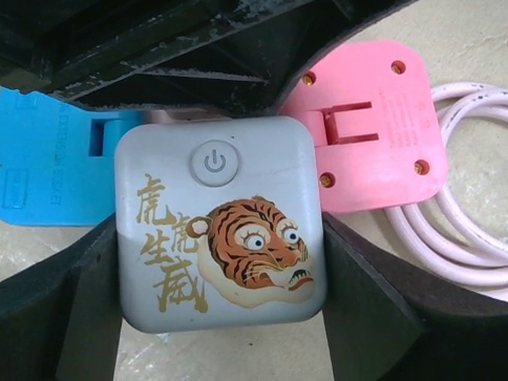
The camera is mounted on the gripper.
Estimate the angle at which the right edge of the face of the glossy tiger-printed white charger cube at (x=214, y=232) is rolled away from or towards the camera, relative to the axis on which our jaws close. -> away from the camera by 1 degree
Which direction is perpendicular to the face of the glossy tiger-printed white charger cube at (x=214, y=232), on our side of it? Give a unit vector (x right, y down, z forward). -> [0.08, -0.04, -1.00]
